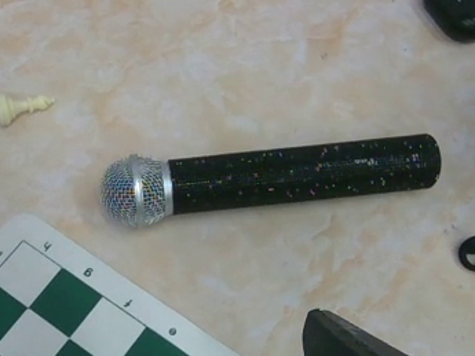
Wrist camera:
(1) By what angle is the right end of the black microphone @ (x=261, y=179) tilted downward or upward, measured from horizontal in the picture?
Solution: Up by 7°
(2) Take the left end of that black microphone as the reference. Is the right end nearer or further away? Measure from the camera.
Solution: Further away
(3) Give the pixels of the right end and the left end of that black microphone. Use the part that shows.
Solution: (x=440, y=158) and (x=102, y=198)
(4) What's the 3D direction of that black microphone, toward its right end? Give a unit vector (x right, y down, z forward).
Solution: x=0.97, y=-0.10, z=0.23
